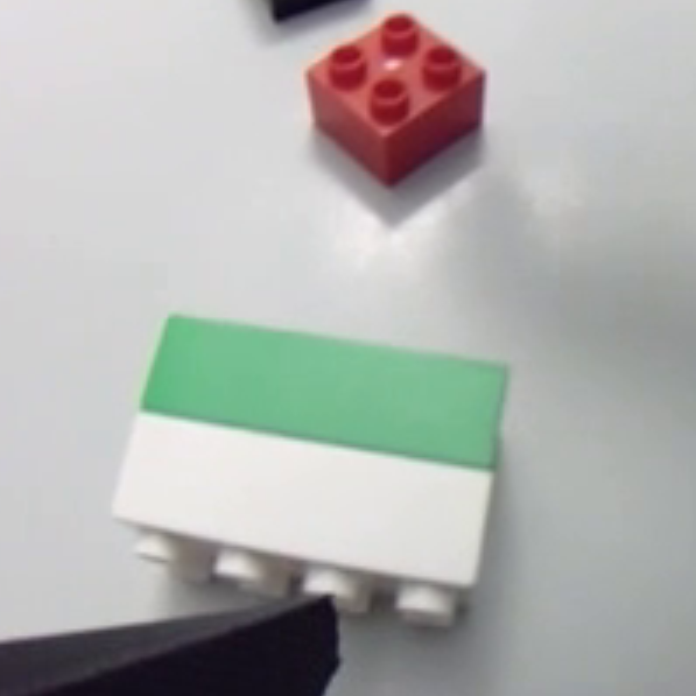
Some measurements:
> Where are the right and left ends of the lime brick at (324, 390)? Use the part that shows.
(501, 419) and (147, 361)
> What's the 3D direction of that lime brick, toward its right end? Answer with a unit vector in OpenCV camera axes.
(0.97, 0.15, -0.20)
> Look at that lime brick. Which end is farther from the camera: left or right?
The left end.
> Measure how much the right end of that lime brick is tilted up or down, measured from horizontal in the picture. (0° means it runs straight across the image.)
Down by 9 deg.
